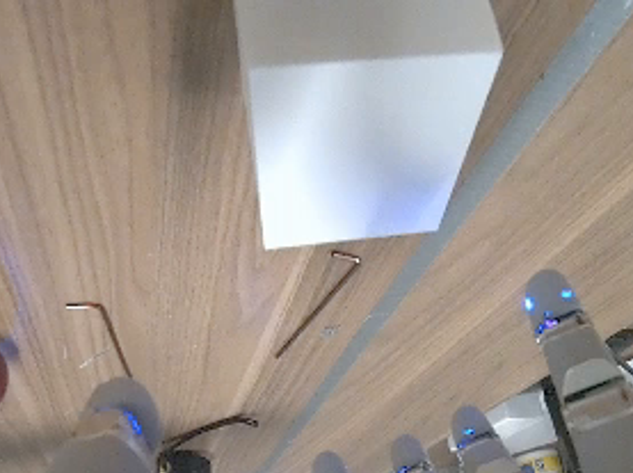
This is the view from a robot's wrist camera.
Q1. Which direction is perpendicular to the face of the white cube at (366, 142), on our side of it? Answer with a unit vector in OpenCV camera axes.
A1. [0.16, 0.77, -0.62]

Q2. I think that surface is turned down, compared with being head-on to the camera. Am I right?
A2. Yes

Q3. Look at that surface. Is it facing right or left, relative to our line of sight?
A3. Right

